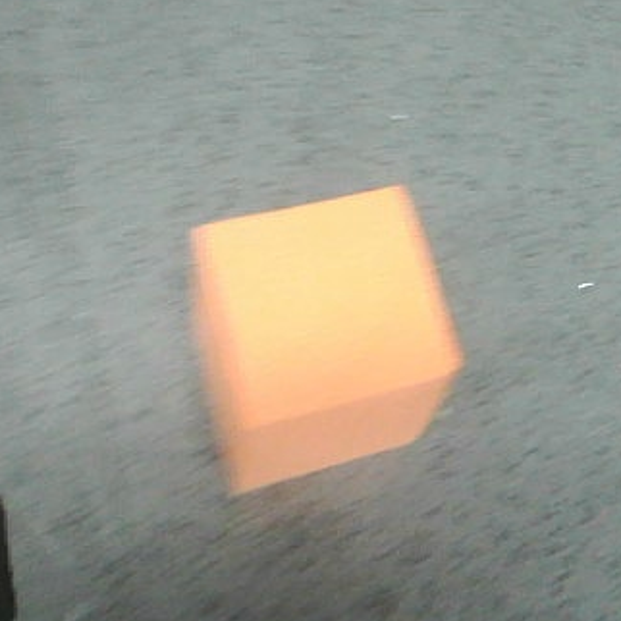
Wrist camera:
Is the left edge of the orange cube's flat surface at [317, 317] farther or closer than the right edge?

Closer

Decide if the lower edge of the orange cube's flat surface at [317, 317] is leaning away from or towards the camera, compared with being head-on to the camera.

Towards

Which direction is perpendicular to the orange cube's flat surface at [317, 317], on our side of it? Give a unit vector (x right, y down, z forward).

(0.13, -0.40, -0.91)

